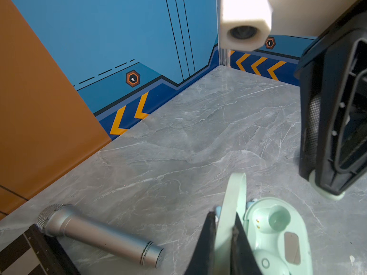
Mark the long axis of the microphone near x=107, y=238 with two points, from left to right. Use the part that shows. x=40, y=212 and x=162, y=259
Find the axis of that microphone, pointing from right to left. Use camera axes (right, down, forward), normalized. (-0.90, -0.21, 0.38)
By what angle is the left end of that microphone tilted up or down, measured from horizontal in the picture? 21° up.
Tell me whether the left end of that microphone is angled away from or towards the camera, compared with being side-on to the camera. Away from the camera.
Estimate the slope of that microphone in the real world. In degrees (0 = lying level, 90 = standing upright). 3°.
